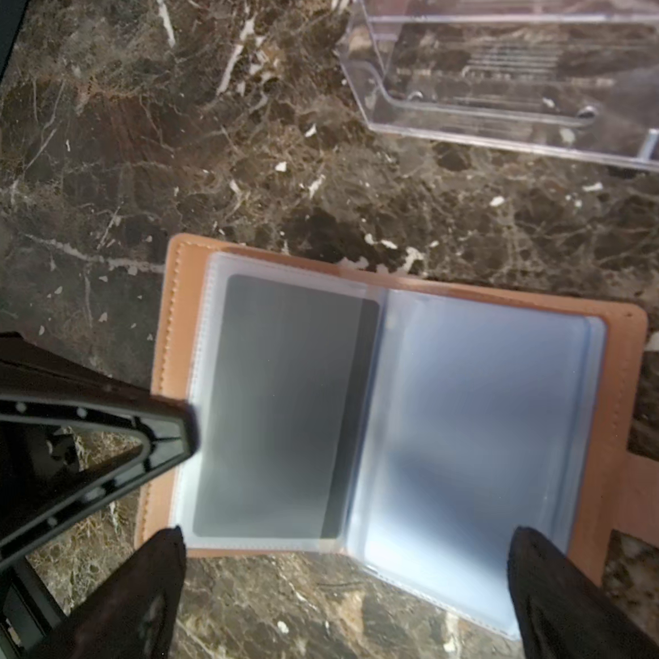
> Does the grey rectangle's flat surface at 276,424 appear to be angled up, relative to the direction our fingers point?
yes
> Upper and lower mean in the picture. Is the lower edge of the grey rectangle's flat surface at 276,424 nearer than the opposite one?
no
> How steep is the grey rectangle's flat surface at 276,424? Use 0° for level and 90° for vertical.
45°
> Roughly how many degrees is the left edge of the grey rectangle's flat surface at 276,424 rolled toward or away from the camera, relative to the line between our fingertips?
18° toward
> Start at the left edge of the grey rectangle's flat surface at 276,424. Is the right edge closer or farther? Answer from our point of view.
farther
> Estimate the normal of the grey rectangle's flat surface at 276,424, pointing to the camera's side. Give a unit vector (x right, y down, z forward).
[0.27, 0.10, -0.96]
